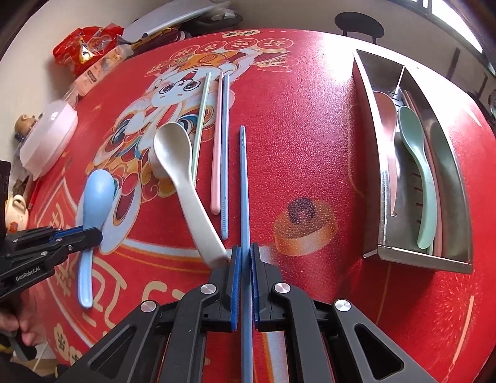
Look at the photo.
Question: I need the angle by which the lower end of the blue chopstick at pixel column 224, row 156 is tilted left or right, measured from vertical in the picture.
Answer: 1 degree left

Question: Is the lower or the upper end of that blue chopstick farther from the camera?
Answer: upper

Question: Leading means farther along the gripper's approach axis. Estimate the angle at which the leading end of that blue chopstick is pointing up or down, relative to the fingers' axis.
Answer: 52 degrees up

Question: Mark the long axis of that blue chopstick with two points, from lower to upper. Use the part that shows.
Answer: column 224, row 239 and column 226, row 74

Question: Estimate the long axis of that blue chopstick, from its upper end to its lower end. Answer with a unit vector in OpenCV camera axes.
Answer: [0.06, 0.88, -0.47]

